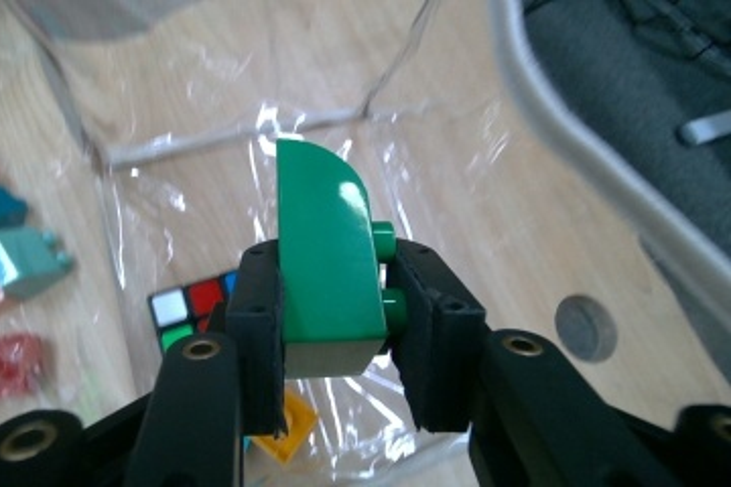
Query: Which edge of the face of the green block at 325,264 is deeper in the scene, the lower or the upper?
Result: the upper edge
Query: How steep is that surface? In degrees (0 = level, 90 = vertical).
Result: 15 degrees
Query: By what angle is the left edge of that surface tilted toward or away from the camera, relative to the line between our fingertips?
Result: 2 degrees toward the camera
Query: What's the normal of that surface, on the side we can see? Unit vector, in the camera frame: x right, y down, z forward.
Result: x=0.17, y=-0.52, z=-0.84
